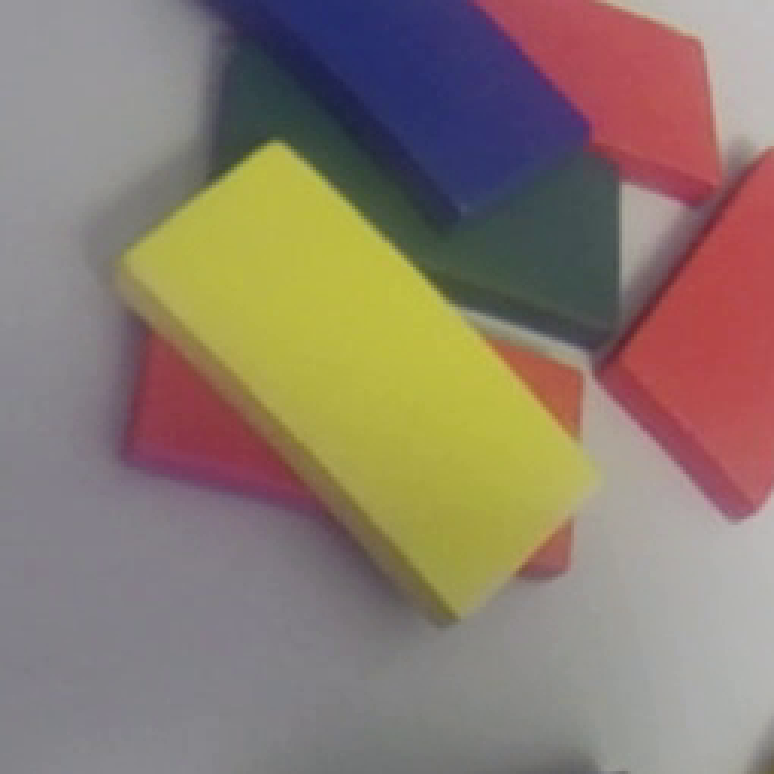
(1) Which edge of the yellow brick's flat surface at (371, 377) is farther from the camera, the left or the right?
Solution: the right edge
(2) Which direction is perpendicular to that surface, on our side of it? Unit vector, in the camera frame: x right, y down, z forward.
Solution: x=0.31, y=-0.35, z=-0.88
